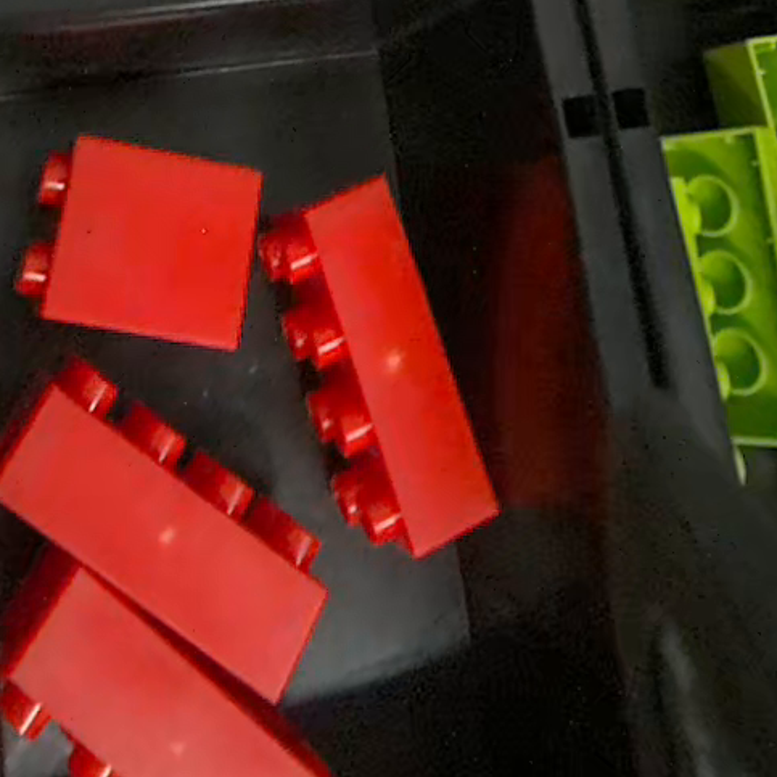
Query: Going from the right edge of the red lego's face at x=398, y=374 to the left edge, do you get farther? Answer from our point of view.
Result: no
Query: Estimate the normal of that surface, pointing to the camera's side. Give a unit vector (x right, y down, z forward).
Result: x=0.33, y=0.11, z=-0.94
